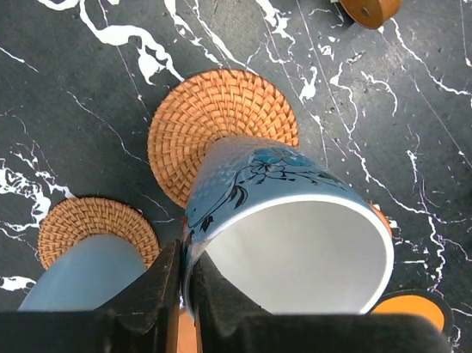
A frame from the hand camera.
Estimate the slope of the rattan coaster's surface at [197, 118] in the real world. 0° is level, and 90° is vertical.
0°

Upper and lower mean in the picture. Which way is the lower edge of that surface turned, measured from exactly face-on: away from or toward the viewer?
Away

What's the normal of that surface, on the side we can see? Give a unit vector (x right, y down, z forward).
x=0.12, y=0.31, z=-0.94

